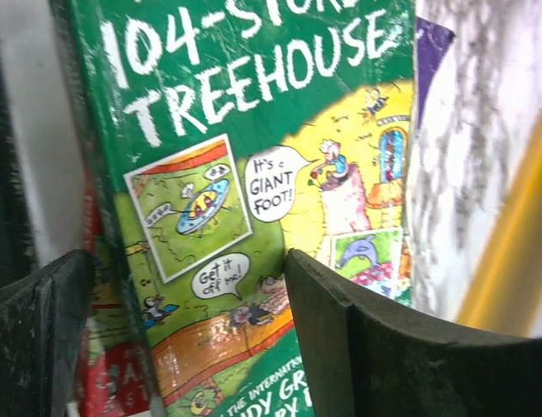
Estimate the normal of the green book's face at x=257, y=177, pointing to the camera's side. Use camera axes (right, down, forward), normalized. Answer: [0.58, 0.19, -0.80]
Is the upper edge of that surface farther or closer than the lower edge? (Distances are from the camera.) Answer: closer
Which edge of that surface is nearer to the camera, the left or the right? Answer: left
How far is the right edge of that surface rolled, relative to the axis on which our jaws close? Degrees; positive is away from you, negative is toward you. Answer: 25
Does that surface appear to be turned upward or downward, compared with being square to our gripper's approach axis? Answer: up
